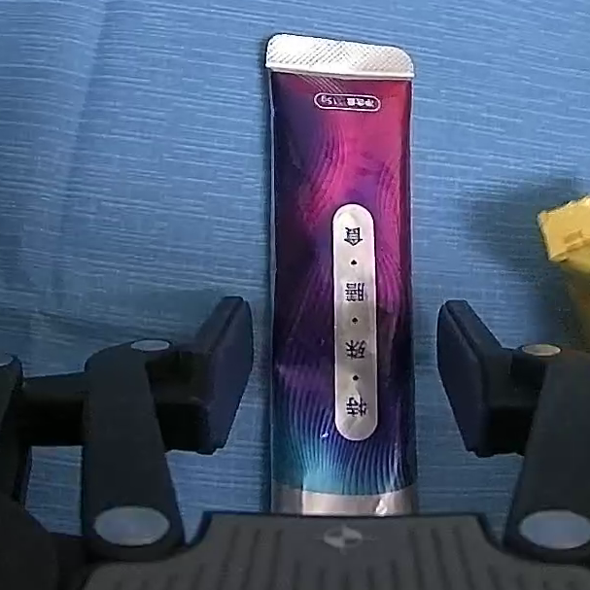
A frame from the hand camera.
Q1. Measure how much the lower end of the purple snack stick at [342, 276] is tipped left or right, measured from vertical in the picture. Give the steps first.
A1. Ends: lower [341, 515]; upper [343, 35]
Result: 0 degrees

